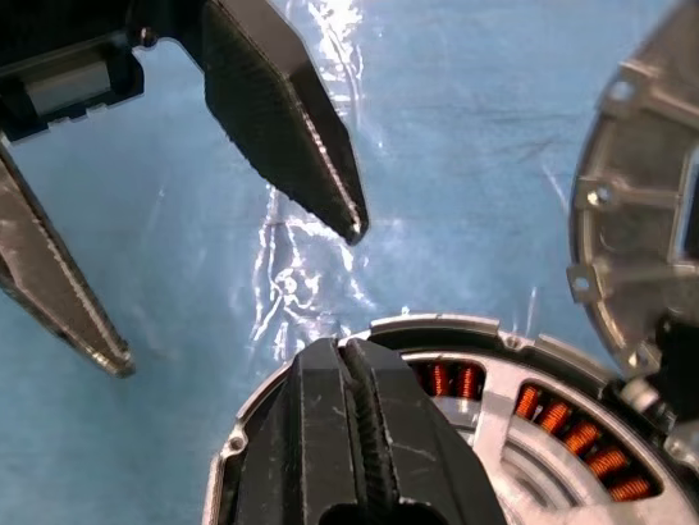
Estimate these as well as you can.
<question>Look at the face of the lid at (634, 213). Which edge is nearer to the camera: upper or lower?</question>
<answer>The upper edge.</answer>
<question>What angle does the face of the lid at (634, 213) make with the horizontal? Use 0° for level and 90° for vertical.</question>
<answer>65°.</answer>
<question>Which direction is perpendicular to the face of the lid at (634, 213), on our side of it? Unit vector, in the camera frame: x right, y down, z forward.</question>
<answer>x=-0.53, y=0.25, z=-0.81</answer>
